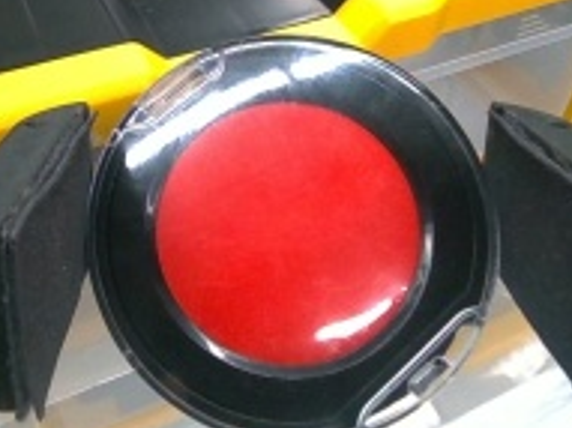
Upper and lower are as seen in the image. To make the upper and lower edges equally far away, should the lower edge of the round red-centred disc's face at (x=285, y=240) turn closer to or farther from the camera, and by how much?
turn it 8 degrees farther from the camera
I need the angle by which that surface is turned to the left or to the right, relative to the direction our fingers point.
1 degree right
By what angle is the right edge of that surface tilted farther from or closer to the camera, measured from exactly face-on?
6 degrees farther
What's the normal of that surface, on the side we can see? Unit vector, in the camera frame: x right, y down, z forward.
(0.11, -0.18, -0.98)
